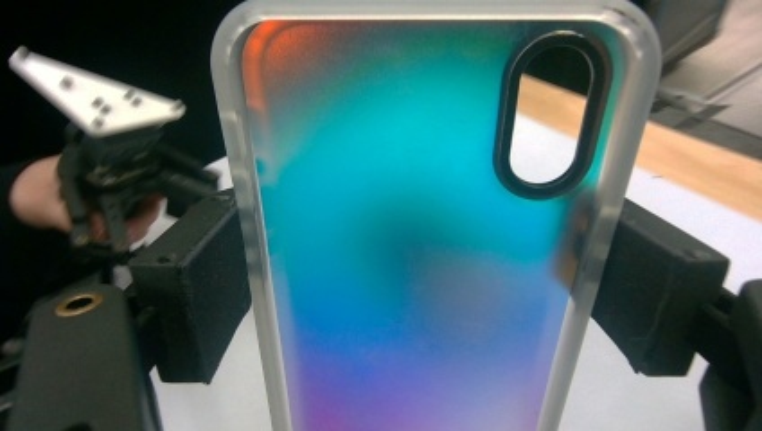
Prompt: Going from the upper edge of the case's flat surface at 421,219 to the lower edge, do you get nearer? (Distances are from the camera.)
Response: Nope.

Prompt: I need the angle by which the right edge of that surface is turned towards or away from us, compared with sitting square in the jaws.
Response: 1° towards.

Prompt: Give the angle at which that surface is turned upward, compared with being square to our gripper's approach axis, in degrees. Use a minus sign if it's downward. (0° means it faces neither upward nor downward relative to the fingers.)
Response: -4

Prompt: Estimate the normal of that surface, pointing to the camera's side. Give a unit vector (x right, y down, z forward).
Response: [-0.01, 0.38, -0.93]

